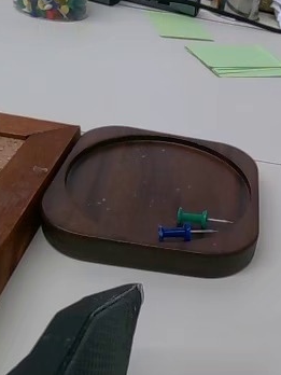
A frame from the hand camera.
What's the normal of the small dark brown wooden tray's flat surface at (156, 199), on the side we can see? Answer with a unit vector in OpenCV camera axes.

(0.06, -0.84, -0.55)

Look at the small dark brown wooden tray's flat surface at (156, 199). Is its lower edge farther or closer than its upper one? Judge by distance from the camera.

Closer.

